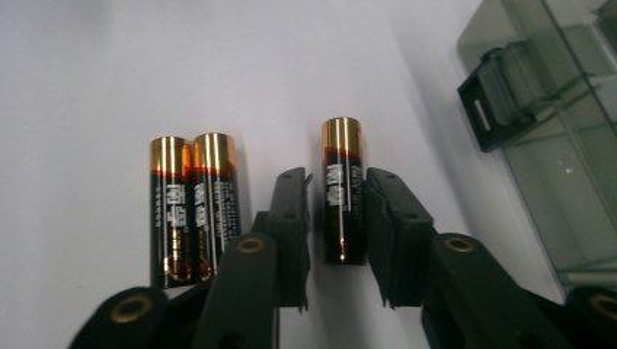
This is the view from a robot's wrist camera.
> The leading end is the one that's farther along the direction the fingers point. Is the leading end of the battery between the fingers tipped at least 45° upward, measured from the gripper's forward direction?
Yes
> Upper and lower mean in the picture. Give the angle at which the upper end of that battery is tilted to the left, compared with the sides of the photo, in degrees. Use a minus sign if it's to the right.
2
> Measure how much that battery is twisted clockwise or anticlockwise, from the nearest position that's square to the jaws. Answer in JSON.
{"direction": "none", "degrees": 0}
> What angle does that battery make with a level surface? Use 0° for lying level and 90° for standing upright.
2°
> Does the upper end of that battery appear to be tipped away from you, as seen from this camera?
Yes
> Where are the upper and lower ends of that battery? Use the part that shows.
(341, 117) and (346, 263)
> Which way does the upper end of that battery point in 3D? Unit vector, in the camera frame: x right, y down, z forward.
(0.00, -0.96, 0.28)
